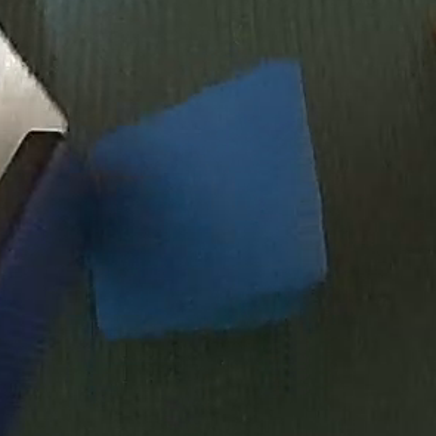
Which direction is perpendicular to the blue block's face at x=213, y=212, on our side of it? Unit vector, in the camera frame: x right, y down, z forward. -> (-0.37, 0.10, -0.92)
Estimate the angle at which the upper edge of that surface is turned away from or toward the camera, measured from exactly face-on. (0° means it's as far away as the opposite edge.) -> 6° toward
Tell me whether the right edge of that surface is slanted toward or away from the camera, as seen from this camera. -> Toward
